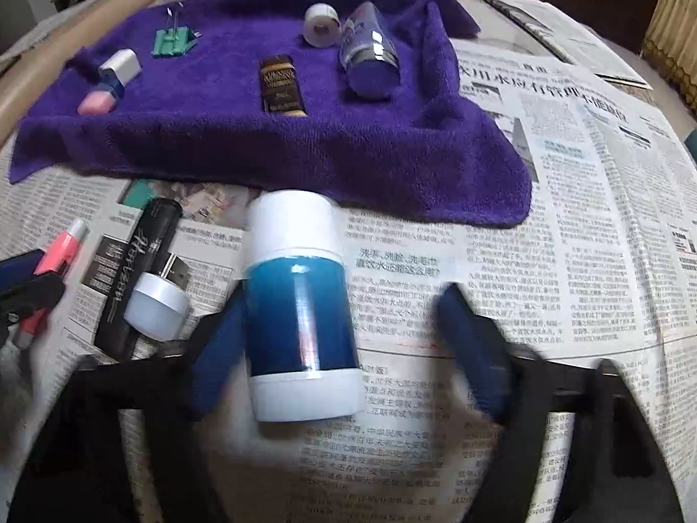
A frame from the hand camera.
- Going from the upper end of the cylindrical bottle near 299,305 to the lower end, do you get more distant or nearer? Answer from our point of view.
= nearer
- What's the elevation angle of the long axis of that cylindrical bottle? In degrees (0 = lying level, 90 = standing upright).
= 3 degrees
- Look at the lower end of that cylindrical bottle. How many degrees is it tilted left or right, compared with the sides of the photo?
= 5 degrees right
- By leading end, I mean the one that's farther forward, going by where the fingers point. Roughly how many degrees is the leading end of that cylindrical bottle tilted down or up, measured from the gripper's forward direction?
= 44 degrees up
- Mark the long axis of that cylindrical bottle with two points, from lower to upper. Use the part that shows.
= 312,419 and 291,190
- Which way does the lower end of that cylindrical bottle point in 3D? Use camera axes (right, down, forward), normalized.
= [0.14, 0.93, -0.35]
